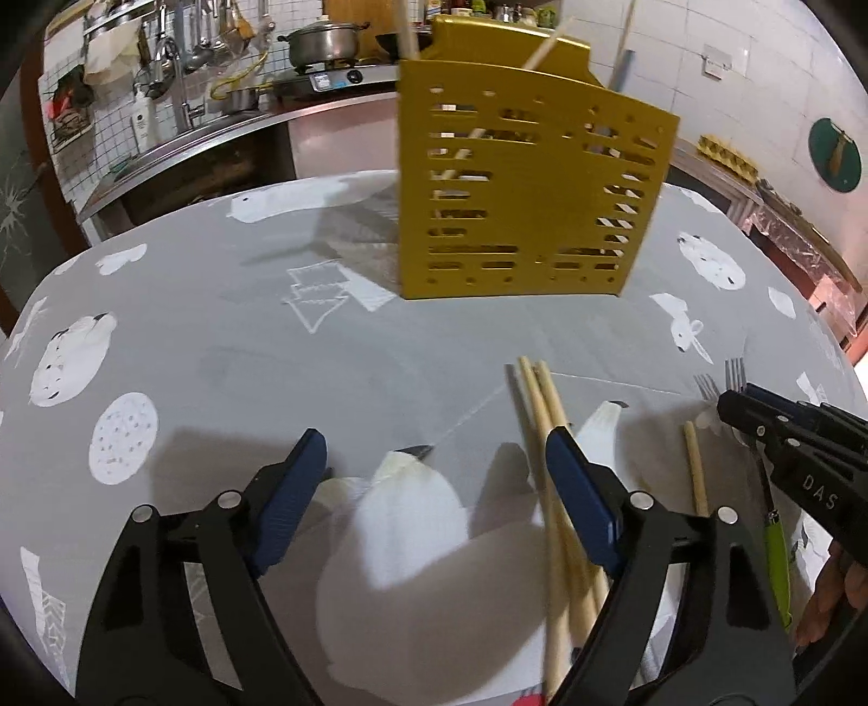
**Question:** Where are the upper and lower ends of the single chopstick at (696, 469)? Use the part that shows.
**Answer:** (687, 421) and (701, 518)

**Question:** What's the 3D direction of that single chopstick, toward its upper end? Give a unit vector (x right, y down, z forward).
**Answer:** x=0.17, y=-0.77, z=0.62

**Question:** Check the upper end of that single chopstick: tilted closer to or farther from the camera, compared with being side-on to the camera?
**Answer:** farther from the camera

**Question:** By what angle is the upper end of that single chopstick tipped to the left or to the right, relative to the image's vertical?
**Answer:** 8 degrees to the left

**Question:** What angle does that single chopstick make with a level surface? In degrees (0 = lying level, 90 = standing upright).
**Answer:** 1 degree

